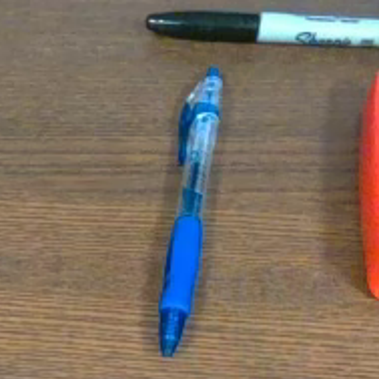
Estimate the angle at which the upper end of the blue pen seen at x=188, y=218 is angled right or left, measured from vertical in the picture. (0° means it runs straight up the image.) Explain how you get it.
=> Ends: upper x=208, y=66; lower x=170, y=356
Result: 7° right
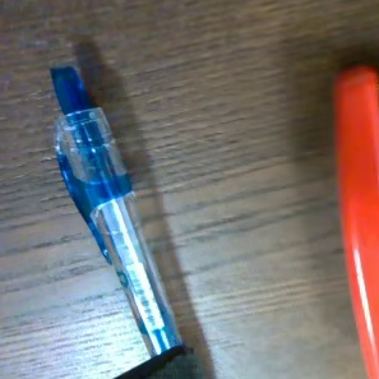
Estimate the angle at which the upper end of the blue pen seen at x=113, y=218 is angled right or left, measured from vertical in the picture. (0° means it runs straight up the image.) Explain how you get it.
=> Ends: upper x=51, y=68; lower x=168, y=349
Result: 23° left
